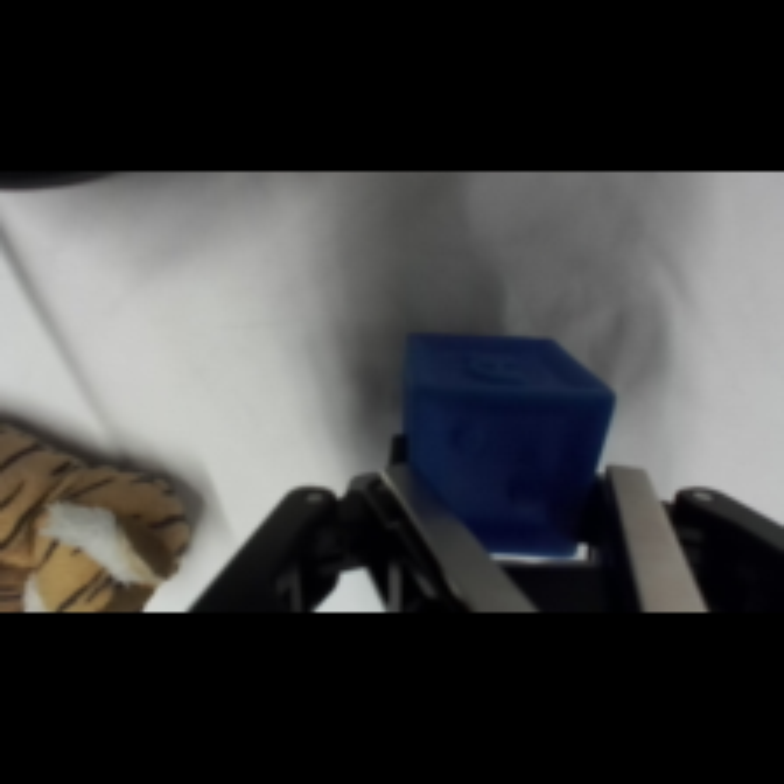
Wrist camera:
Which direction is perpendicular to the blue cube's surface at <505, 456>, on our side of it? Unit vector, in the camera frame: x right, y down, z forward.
(-0.06, 0.30, -0.95)
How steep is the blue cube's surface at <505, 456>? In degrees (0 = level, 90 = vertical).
3°
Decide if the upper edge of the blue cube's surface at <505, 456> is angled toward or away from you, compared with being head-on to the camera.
Toward
